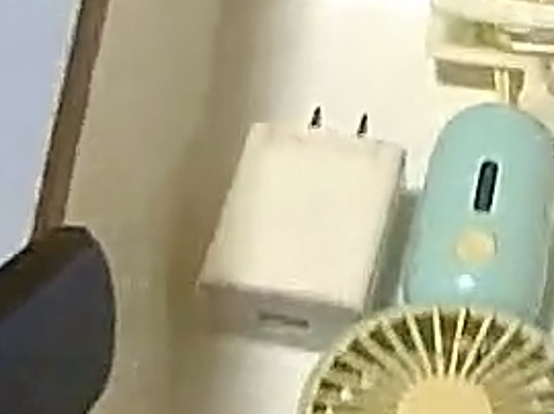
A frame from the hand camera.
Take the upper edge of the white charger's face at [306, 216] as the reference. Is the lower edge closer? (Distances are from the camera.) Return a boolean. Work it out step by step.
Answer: Normal (right, down, forward): (-0.07, -0.55, -0.83)
Result: True
